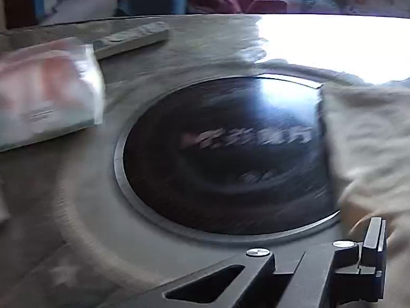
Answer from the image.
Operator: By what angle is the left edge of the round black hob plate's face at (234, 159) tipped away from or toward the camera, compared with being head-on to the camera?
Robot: 5 deg away from the camera
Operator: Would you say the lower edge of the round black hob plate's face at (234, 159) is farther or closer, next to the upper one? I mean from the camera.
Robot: closer
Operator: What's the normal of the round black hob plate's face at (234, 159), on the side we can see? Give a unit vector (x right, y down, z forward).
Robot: (-0.10, -0.80, -0.60)
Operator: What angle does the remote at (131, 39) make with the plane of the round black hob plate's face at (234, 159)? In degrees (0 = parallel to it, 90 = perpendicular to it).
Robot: 0 deg
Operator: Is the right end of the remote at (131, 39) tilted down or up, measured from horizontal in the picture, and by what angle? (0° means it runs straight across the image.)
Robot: 17 deg up
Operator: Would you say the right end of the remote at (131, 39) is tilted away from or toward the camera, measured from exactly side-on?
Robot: away from the camera
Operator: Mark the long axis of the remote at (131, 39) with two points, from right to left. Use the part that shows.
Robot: (169, 28) and (93, 51)
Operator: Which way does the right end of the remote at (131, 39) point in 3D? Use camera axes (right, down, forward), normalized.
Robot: (0.85, -0.38, 0.37)
